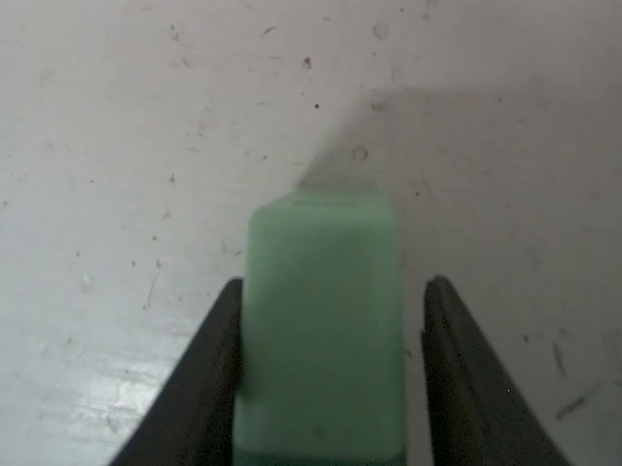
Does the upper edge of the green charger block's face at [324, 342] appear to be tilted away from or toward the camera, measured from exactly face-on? toward
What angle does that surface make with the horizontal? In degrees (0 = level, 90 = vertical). 4°
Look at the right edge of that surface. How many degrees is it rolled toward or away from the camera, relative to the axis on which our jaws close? 5° toward
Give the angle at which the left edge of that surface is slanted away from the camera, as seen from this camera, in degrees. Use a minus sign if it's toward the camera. 7
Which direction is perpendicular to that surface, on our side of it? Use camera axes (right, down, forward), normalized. x=-0.14, y=0.11, z=-0.98
